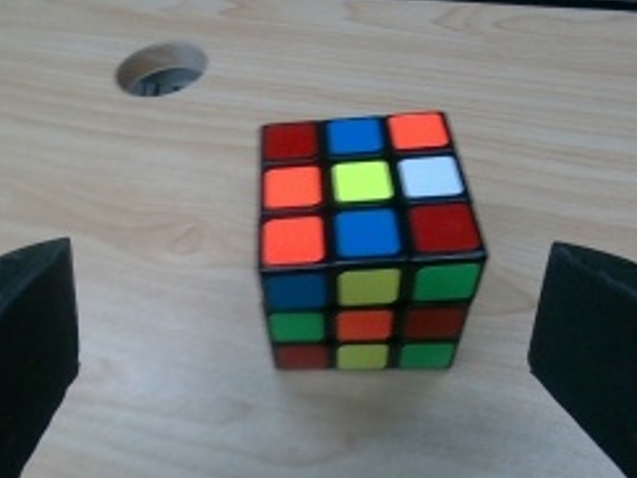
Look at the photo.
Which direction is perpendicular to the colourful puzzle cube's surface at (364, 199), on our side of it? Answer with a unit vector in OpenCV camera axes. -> x=-0.03, y=-0.62, z=-0.79
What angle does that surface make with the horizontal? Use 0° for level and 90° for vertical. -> 1 degree
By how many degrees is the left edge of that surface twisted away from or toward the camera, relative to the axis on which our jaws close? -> 8 degrees away from the camera
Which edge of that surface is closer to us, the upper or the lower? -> the lower edge
